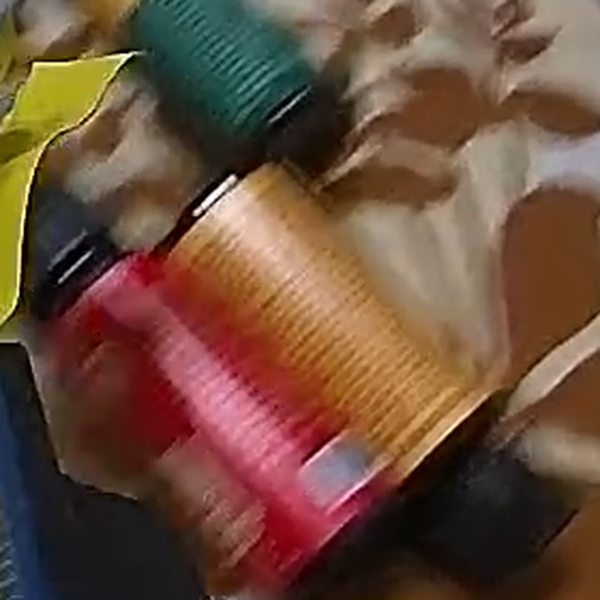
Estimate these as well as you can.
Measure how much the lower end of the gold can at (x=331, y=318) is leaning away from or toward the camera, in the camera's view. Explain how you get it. Ends: lower (x=448, y=448); upper (x=210, y=189)
Axis, upper to lower (right, down, forward): [0.66, 0.71, -0.25]
Result: toward the camera by 13 degrees
